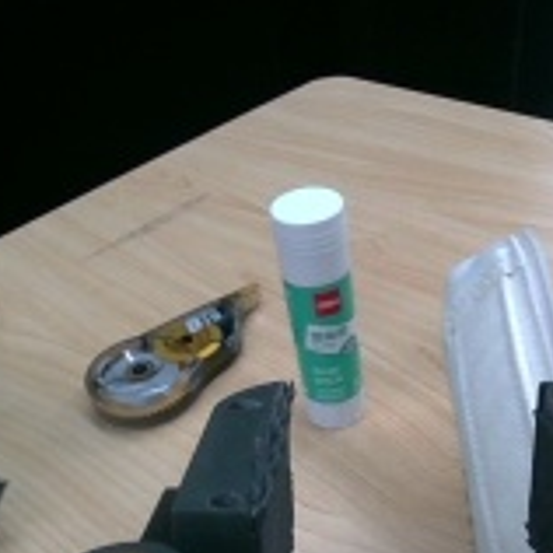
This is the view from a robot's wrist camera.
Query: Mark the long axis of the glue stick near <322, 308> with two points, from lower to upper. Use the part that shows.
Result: <336, 426> and <307, 187>
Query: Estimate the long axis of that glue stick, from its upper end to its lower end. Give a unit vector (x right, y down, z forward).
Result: (0.13, 0.85, 0.51)
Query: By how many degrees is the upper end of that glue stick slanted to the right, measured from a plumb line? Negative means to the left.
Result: 1
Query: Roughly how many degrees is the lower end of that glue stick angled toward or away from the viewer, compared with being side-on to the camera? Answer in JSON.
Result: {"direction": "away", "degrees": 34}
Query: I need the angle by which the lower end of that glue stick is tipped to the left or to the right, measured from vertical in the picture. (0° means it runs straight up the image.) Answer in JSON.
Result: {"direction": "right", "degrees": 7}
